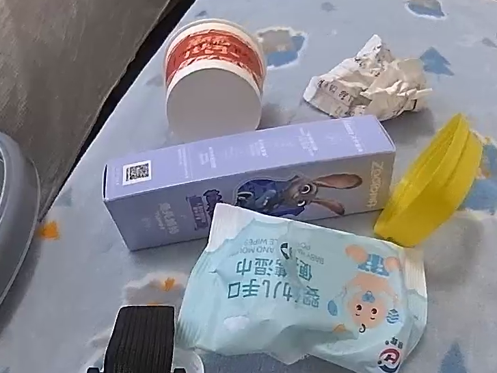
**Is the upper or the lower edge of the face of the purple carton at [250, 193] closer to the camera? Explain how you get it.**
Normal (right, down, forward): (0.16, 0.67, -0.73)
Result: The upper edge.

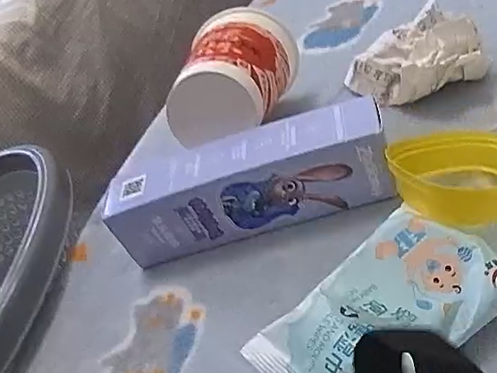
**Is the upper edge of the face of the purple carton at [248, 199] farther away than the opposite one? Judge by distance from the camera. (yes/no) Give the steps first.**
Normal (right, down, forward): (-0.04, 0.65, -0.76)
Result: No.

